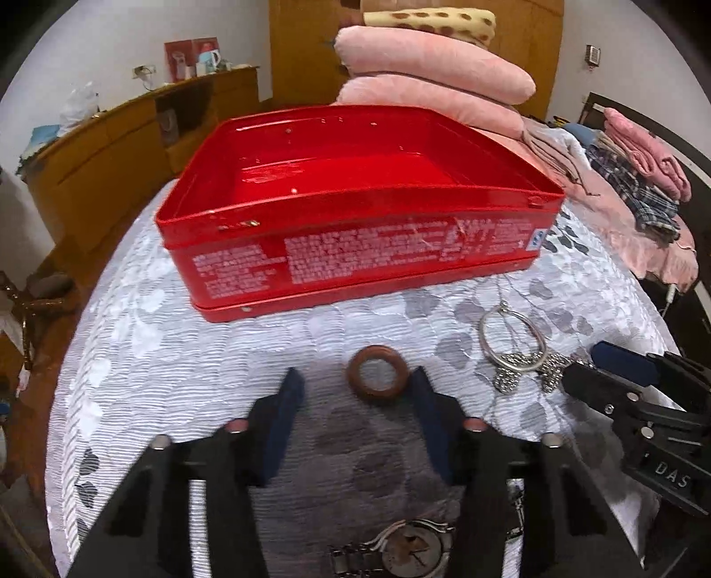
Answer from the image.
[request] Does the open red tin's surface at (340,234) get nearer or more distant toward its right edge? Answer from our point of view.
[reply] more distant
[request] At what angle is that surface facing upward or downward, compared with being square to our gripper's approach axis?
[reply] down by 35 degrees
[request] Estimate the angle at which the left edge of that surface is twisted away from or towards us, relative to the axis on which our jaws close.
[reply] towards by 14 degrees
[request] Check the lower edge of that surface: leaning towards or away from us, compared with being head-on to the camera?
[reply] away
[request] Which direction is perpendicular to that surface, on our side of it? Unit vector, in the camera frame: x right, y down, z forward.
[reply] x=0.25, y=0.71, z=-0.66
